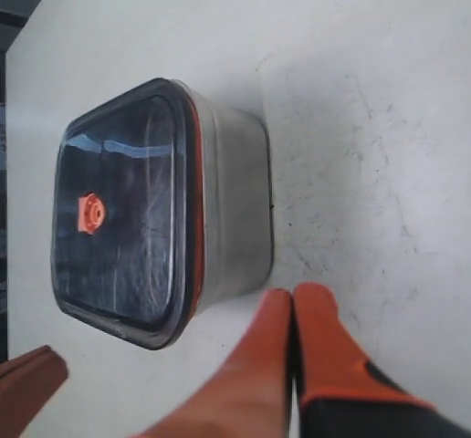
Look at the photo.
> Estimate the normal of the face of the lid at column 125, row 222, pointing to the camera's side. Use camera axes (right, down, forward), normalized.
[-0.77, -0.03, -0.64]
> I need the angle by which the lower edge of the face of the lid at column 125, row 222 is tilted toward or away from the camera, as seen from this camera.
4° toward the camera
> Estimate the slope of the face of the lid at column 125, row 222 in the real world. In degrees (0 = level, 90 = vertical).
4°
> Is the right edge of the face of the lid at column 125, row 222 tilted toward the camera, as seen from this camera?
yes
